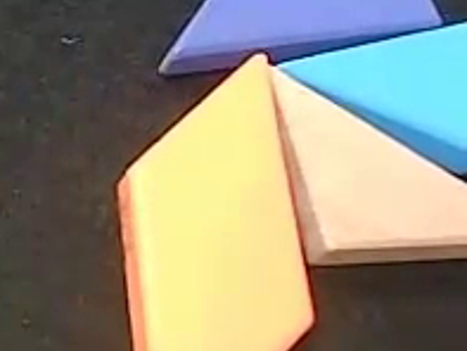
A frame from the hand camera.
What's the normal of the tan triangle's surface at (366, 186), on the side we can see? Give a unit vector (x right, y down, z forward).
(0.35, -0.41, -0.84)
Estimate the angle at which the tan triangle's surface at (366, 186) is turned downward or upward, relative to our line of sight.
26 degrees upward
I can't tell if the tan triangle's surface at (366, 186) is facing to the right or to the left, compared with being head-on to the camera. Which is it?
To the right
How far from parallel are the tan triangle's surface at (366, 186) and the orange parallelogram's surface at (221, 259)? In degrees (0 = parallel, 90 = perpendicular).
2 degrees
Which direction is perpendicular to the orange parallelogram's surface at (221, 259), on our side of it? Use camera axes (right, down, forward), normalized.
(0.33, -0.42, -0.85)
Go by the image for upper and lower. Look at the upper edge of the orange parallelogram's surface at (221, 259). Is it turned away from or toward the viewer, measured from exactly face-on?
Away from the viewer
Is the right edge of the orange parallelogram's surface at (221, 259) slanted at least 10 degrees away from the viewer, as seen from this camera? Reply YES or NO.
YES
